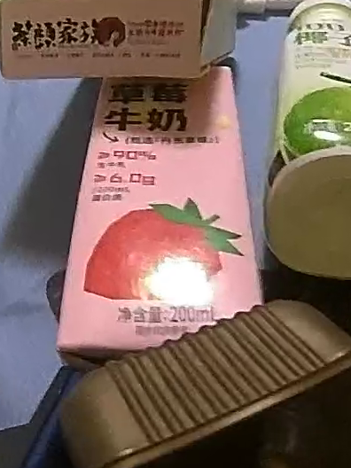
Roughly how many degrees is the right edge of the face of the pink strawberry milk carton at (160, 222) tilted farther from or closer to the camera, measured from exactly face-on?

4 degrees closer to the camera

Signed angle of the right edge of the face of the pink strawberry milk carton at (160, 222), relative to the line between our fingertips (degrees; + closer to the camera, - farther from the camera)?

-1

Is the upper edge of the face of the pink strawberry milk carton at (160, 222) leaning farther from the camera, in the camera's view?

Yes

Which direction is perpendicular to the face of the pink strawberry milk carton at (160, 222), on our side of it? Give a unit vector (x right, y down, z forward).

[-0.03, -0.68, -0.73]

